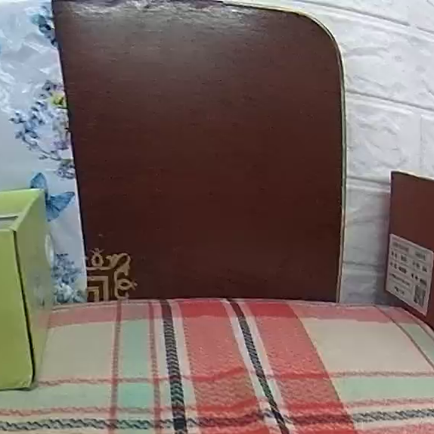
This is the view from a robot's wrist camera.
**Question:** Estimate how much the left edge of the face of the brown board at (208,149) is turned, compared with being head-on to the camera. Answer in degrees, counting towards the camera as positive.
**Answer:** 11

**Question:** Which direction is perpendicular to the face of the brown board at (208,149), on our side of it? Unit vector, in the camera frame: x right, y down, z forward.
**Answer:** (0.19, 0.13, -0.97)

